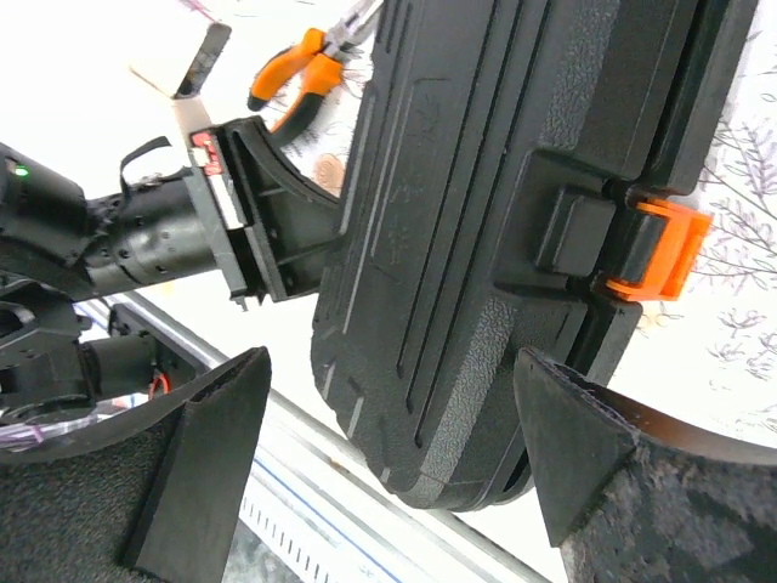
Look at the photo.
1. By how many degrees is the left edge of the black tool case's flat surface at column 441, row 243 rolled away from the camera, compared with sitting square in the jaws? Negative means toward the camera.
54
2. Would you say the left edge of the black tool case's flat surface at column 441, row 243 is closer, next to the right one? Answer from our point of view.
no
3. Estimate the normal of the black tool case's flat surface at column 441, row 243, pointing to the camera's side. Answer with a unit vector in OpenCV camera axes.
(-0.82, -0.03, -0.57)
